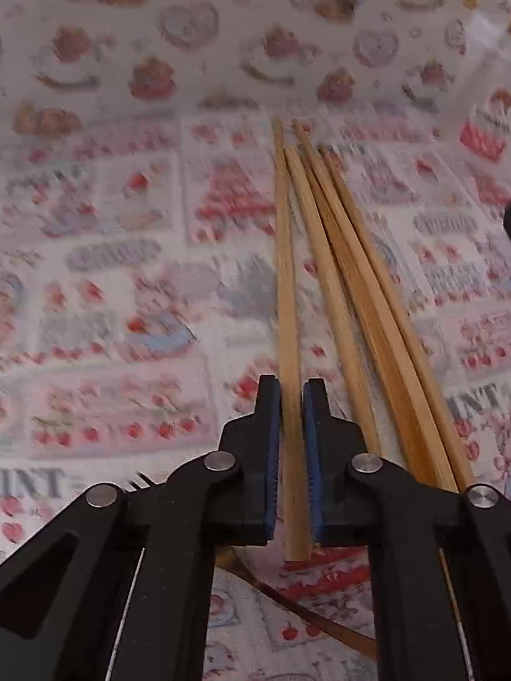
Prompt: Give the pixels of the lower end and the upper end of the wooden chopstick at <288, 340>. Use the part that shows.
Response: <297, 560> and <278, 118>

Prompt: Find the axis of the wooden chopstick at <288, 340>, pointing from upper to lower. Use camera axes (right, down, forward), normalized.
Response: (-0.01, 0.87, -0.49)

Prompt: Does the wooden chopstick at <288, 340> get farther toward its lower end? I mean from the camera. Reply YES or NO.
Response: NO

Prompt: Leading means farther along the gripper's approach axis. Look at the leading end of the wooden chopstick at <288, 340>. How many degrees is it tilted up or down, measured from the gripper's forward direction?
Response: 38° up

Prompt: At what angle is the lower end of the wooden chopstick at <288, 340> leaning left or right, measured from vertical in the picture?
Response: 2° right

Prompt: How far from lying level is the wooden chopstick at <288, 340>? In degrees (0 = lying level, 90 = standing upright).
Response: 3°

